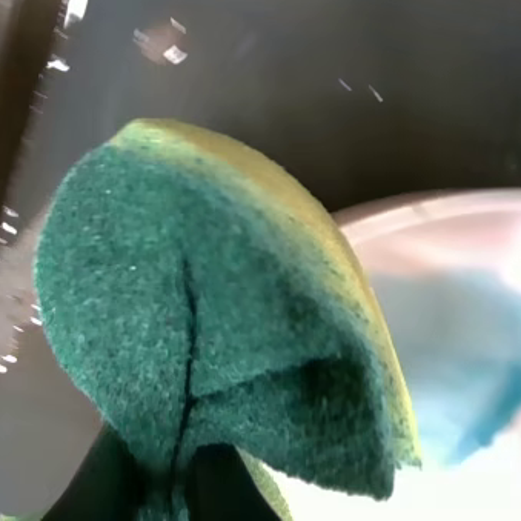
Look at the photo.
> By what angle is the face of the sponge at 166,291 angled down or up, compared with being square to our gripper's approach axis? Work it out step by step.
Normal (right, down, forward): x=0.01, y=-0.03, z=-1.00
Fingers: x=-0.16, y=-0.47, z=0.87
Result: up by 29 degrees
